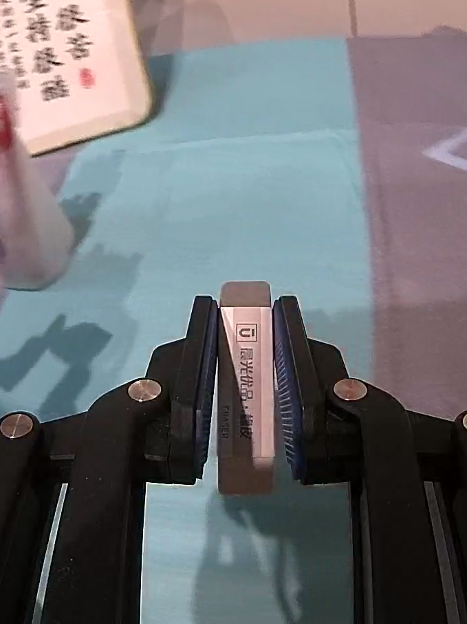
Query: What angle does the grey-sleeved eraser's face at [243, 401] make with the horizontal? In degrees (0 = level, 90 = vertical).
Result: 28°.
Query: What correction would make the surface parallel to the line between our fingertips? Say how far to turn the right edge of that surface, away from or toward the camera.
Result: Turn it toward the camera by 1°.
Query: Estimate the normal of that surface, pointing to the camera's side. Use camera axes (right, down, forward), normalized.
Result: x=-0.01, y=-0.07, z=-1.00
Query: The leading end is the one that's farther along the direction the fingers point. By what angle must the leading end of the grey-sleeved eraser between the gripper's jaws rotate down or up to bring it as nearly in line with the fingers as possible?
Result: Turn it down by 56°.
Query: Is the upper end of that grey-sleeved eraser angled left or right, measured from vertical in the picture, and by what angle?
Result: 0°.
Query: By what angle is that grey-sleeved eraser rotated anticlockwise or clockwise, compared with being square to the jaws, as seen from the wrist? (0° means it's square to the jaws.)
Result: 0°.
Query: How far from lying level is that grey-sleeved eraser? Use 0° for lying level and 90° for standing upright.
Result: 26°.
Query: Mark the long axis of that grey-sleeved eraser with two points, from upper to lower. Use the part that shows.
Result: [246, 282] and [245, 494]
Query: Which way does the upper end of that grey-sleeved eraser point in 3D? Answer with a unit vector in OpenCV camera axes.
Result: x=0.01, y=-1.00, z=0.07
